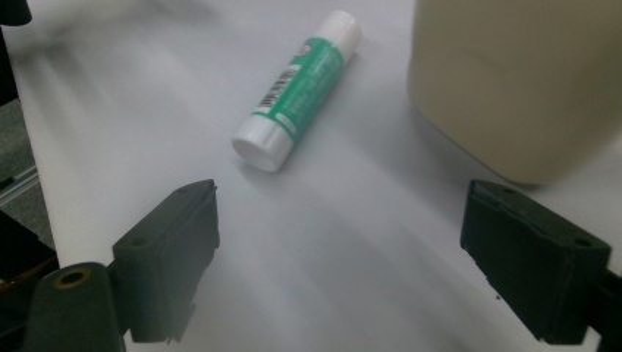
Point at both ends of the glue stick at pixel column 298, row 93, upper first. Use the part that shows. column 352, row 16 and column 249, row 163
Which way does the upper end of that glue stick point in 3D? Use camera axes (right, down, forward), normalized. [0.47, -0.80, 0.38]
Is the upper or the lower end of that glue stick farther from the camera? Upper.
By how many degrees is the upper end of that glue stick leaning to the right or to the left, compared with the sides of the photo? 35 degrees right.
